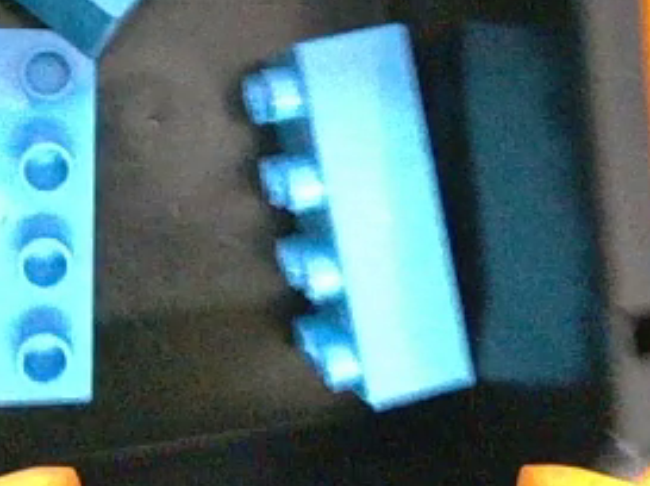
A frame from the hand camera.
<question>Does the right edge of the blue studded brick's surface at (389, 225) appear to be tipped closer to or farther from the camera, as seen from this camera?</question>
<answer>Farther from the camera.</answer>
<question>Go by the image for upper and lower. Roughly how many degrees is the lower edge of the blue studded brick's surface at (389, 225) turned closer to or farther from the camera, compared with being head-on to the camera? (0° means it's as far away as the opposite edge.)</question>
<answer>Farther from the camera by 4 deg.</answer>
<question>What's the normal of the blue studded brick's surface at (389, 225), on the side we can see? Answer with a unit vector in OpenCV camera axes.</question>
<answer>x=0.21, y=0.09, z=-0.97</answer>
